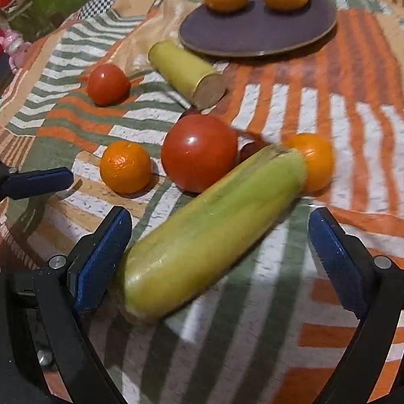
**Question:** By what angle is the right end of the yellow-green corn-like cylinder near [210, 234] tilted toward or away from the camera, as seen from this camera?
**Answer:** Away by 11°.

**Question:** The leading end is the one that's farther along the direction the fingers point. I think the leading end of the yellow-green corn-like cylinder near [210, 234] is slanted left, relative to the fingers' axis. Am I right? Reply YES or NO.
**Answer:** NO

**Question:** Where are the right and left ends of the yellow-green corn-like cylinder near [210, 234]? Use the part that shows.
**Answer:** [297, 150] and [119, 308]

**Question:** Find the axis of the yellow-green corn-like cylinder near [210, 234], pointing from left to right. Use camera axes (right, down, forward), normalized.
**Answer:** (0.74, -0.64, 0.21)

